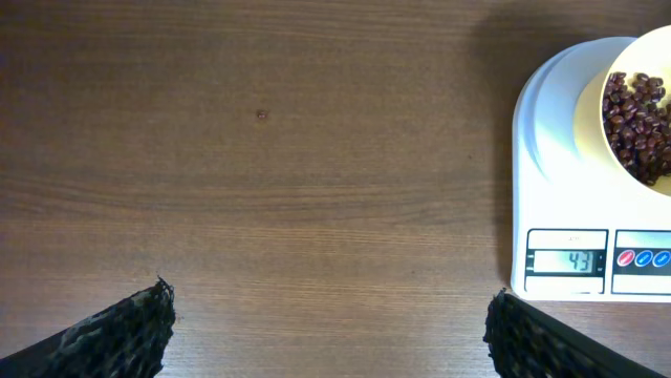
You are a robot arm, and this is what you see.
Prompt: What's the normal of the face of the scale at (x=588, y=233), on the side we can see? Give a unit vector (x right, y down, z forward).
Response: [-0.03, 0.07, -1.00]

